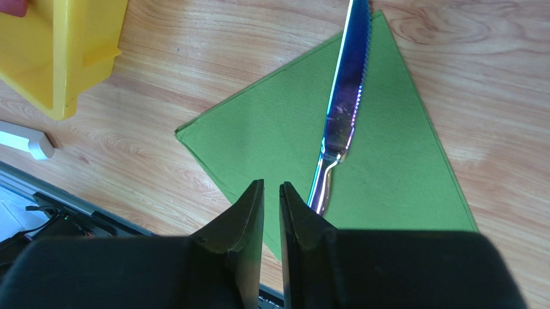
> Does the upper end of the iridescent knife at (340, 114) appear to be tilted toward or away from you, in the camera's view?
toward
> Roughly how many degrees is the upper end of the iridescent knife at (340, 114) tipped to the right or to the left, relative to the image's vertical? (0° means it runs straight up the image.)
right by 13 degrees
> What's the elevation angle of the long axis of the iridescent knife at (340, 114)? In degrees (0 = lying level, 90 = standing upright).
1 degree
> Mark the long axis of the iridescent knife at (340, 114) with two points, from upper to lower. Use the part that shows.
(366, 0) and (316, 214)
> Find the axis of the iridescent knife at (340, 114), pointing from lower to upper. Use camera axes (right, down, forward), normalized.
(0.06, -0.78, -0.62)
